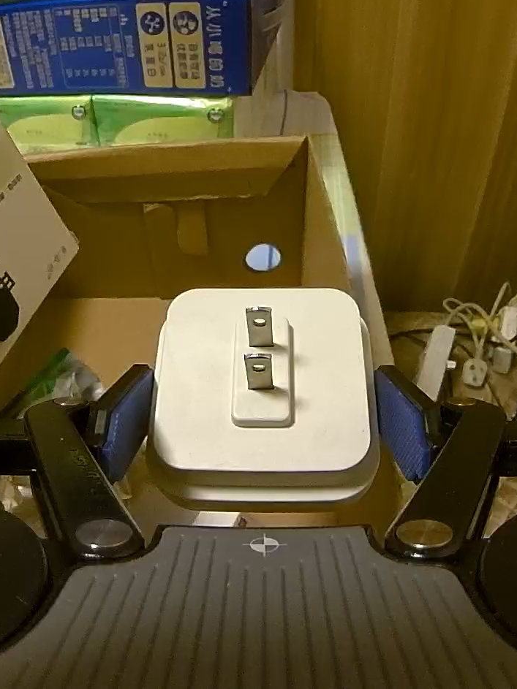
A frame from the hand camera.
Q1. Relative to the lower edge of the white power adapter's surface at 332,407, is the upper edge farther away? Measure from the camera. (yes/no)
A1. Yes.

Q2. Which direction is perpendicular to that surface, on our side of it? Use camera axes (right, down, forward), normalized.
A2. (-0.04, -0.57, -0.82)

